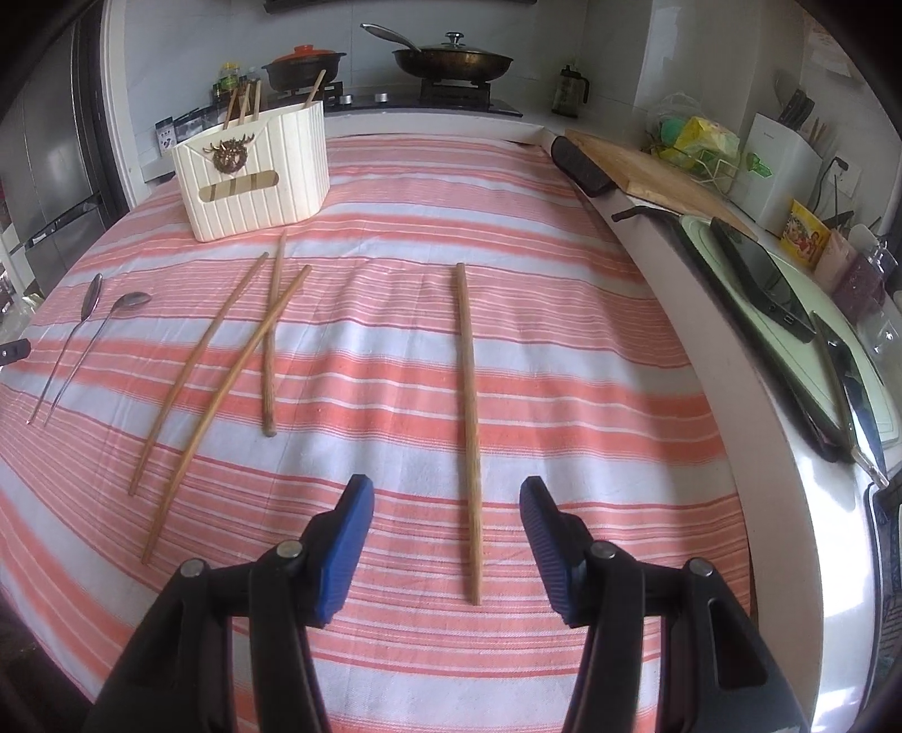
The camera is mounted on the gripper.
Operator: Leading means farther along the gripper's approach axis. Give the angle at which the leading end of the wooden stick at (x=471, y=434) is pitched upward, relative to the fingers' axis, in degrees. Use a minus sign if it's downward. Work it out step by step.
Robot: Ends: upper (x=461, y=262); lower (x=477, y=605)
Axis, lower to upper (right, down, forward): x=-0.01, y=-0.77, z=0.64
Fingers: x=-0.02, y=-0.19, z=0.98
Result: 39
